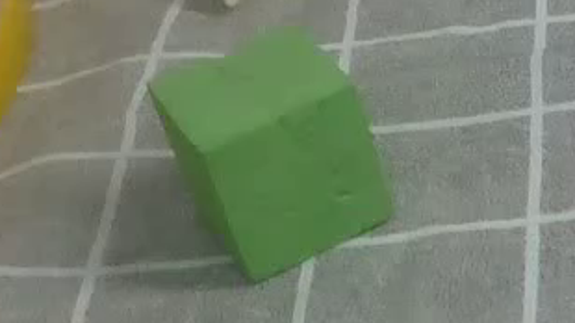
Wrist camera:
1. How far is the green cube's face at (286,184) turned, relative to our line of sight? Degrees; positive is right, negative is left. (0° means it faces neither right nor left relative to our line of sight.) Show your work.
Normal (right, down, forward): (0.34, 0.45, -0.82)
Result: 23
